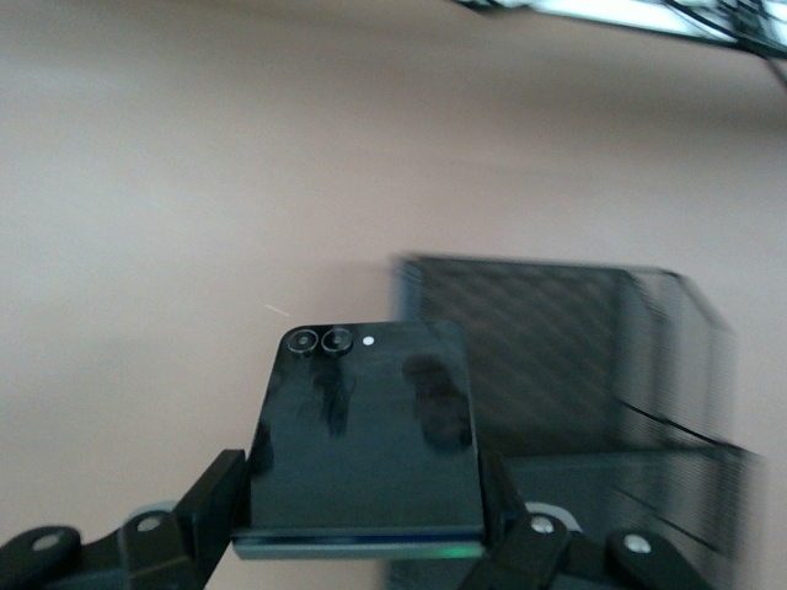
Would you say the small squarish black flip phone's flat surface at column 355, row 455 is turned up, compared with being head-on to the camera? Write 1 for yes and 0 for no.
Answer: 1
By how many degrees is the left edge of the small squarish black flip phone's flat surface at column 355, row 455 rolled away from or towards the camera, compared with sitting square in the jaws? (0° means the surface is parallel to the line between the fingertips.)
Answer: away by 2 degrees
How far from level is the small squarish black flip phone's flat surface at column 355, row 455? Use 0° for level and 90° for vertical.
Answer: 46 degrees
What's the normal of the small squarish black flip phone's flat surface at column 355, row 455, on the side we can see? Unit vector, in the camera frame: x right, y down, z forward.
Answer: x=-0.05, y=-0.68, z=-0.73
